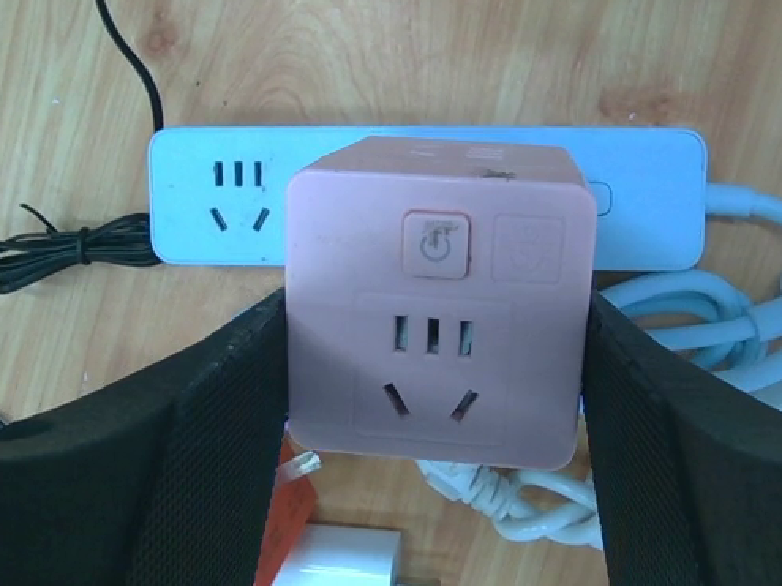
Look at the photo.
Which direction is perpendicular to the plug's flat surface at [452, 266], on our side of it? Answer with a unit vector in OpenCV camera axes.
[-0.16, 0.24, -0.96]
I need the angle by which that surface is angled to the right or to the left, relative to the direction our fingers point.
left by 4 degrees
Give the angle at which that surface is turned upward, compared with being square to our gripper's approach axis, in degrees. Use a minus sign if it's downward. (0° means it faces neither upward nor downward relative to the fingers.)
42
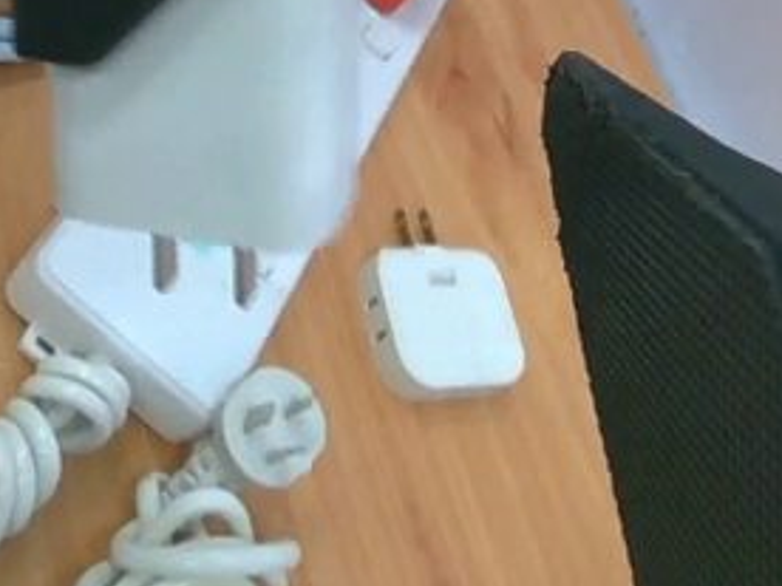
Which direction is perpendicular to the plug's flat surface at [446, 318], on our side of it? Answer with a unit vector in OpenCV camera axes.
[0.58, -0.35, -0.73]
